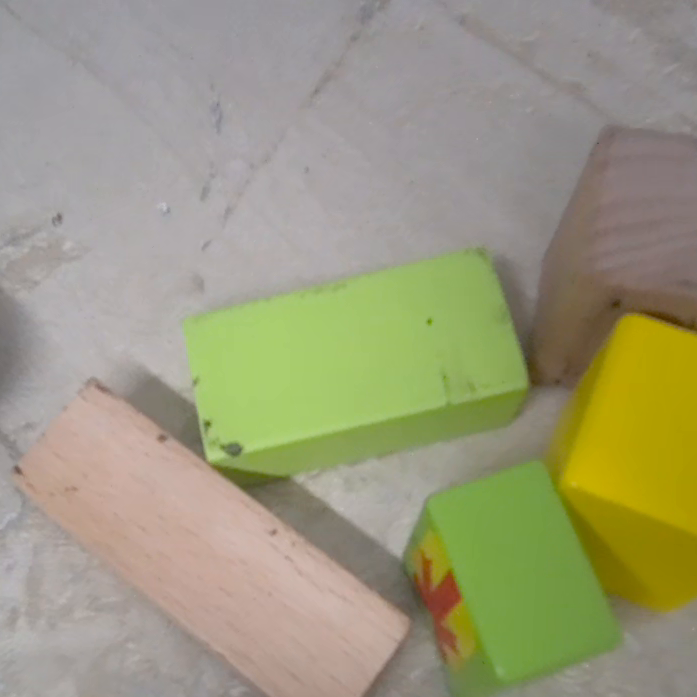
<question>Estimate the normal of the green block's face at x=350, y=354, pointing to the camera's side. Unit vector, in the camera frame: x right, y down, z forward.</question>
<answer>[0.05, -0.55, -0.83]</answer>
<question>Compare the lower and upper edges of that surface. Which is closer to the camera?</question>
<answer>The lower edge</answer>
